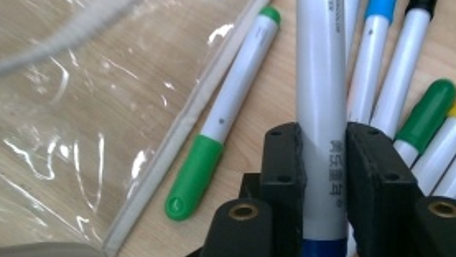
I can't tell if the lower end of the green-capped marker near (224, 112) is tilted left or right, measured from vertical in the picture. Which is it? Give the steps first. Ends: lower (174, 219); upper (272, 8)
Result: Left
